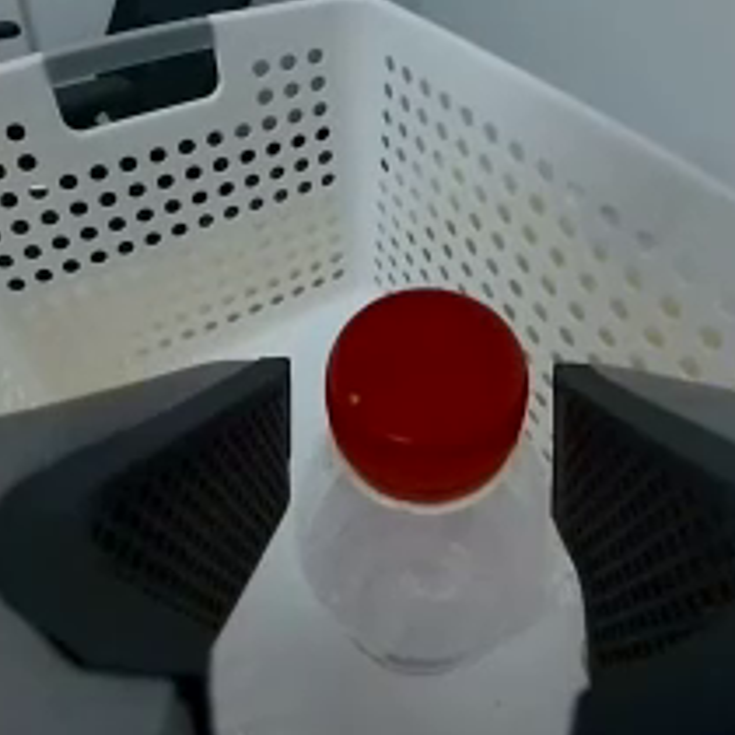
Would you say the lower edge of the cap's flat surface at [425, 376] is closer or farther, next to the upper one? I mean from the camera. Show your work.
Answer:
Normal (right, down, forward): x=-0.03, y=-0.41, z=-0.91
Result: Closer.
